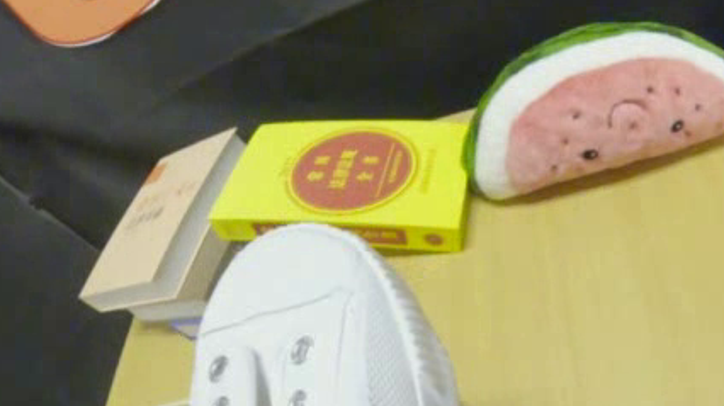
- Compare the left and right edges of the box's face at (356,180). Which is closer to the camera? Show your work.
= Normal (right, down, forward): (-0.20, -0.67, -0.72)
Result: the right edge
